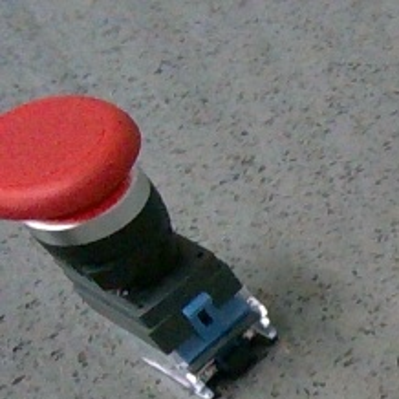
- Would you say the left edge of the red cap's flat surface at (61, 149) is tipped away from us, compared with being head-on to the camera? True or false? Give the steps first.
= Normal (right, down, forward): (-0.33, -0.69, -0.65)
Result: true
